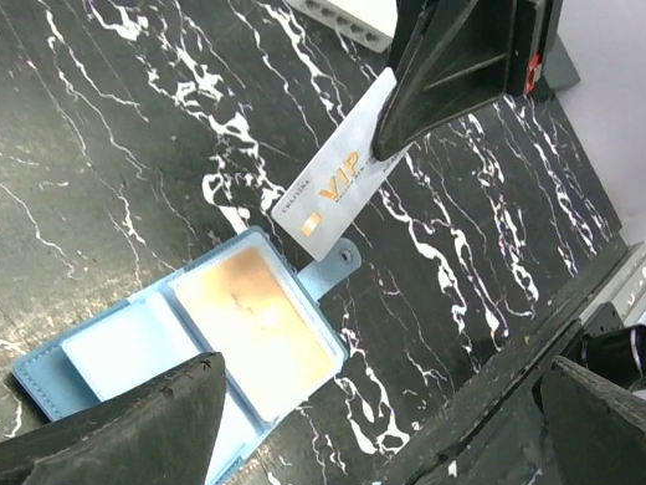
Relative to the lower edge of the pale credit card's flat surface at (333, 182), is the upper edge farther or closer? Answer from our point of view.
Closer.
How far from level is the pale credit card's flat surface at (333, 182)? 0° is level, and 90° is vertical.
45°.
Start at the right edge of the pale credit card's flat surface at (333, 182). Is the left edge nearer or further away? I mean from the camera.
Nearer.
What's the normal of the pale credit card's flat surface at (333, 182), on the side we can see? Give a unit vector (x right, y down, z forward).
(0.65, 0.39, -0.65)
